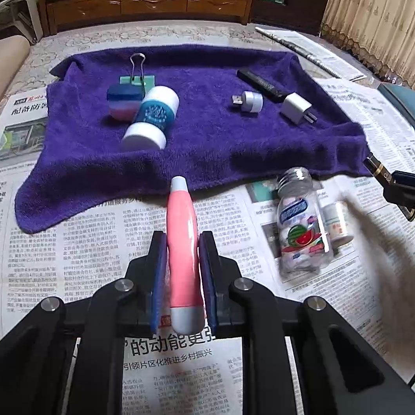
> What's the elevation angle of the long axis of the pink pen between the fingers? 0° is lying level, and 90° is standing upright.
0°
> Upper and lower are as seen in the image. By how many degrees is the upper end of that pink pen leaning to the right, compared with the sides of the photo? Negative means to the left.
-4
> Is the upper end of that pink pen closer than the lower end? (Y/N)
N
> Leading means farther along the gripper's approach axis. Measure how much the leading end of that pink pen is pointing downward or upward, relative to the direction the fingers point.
Upward by 38°
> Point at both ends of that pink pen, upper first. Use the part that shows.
(178, 176) and (189, 335)
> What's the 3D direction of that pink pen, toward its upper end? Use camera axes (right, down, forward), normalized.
(-0.12, -0.87, 0.49)
